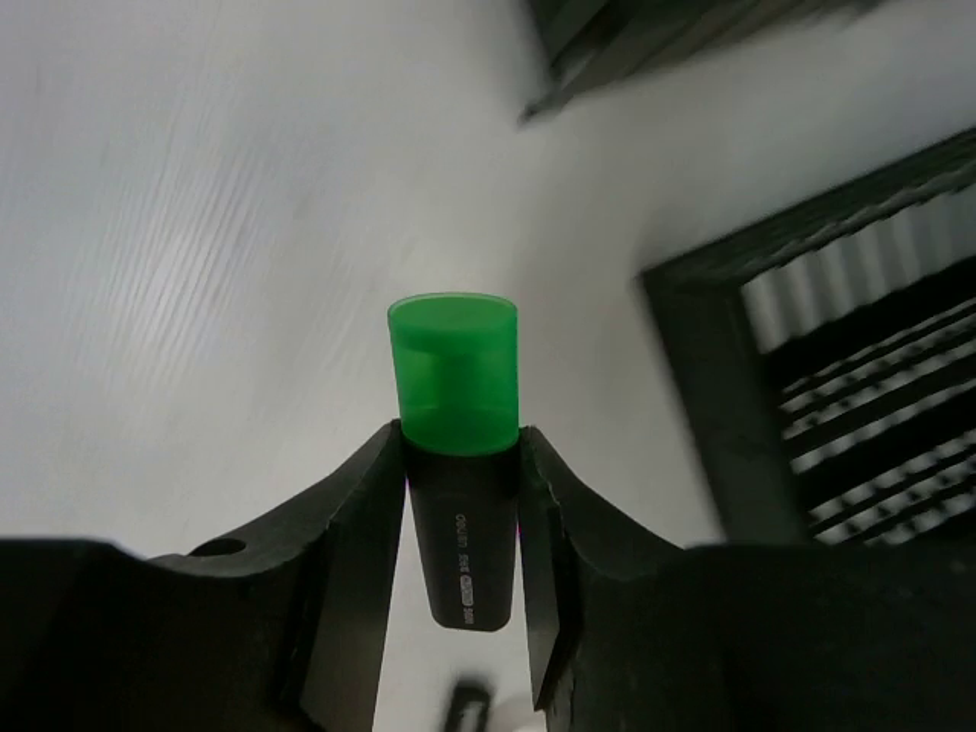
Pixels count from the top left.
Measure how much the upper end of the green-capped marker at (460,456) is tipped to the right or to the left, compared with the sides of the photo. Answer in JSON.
{"direction": "left", "degrees": 4}

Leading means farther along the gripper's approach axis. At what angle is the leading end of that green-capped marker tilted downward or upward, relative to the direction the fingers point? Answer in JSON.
{"direction": "up", "degrees": 68}

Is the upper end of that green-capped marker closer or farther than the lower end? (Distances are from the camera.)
closer

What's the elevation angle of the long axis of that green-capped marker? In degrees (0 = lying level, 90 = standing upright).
18°

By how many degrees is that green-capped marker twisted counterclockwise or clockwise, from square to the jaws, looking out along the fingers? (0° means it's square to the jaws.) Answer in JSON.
{"direction": "CCW", "degrees": 3}

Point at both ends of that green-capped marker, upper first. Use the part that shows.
(449,293) and (473,631)

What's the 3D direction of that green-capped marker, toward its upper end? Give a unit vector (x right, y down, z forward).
x=-0.03, y=-0.88, z=-0.47

